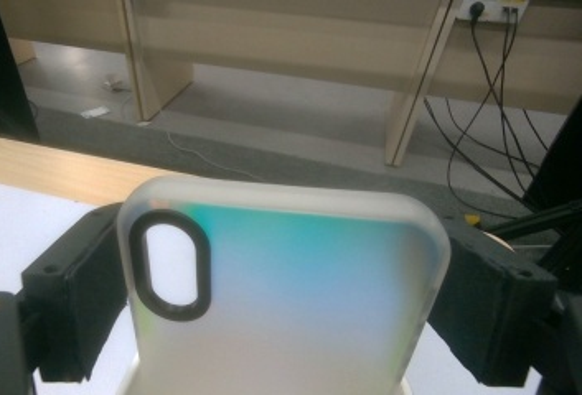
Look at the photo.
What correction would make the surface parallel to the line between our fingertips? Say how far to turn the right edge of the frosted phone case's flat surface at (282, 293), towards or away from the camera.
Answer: Turn it 5° away from the camera
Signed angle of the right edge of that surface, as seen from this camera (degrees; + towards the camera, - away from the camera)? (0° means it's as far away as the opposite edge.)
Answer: -2
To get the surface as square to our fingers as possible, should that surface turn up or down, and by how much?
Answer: Turn it 8° up
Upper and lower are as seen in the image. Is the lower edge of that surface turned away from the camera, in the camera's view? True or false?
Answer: True
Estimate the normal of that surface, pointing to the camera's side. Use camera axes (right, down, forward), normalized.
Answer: [0.05, 0.44, -0.90]
